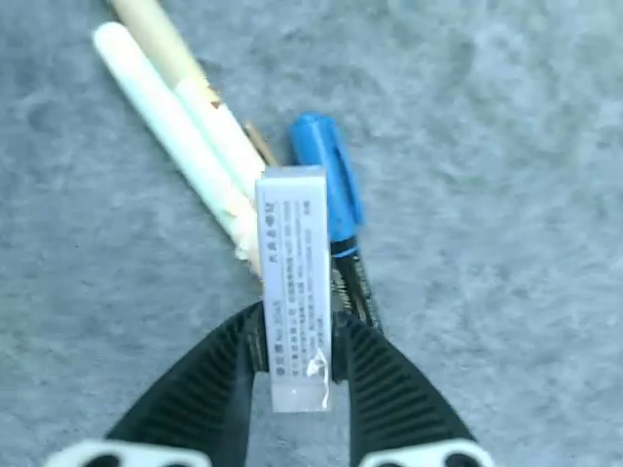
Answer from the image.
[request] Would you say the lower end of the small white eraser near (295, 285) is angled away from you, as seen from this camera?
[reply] yes
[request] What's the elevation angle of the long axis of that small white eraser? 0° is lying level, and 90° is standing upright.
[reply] 3 degrees
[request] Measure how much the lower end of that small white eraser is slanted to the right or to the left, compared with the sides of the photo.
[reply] right by 3 degrees
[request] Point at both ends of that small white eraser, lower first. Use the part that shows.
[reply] (302, 412) and (288, 167)
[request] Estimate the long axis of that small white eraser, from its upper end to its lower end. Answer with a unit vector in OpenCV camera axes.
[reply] x=0.04, y=0.94, z=0.35
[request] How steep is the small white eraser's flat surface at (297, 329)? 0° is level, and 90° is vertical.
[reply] 4 degrees
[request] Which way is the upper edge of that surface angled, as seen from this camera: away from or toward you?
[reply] toward
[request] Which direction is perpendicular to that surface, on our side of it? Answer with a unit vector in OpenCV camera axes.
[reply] x=0.02, y=0.33, z=-0.94
